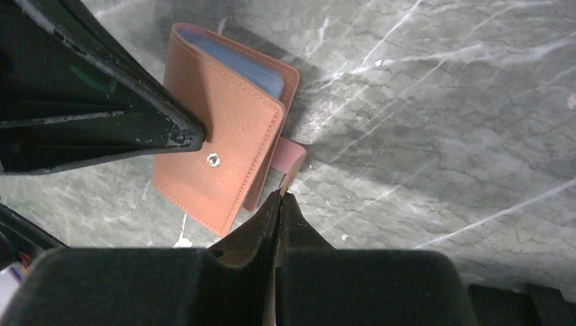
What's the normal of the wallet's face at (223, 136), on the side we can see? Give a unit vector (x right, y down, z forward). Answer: [-0.44, 0.39, -0.81]
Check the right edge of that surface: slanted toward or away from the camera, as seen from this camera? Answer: toward
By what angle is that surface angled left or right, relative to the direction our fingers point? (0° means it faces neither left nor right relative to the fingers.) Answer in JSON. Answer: {"direction": "left", "degrees": 27}
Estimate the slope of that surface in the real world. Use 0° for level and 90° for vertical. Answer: 5 deg
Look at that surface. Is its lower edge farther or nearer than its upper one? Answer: farther
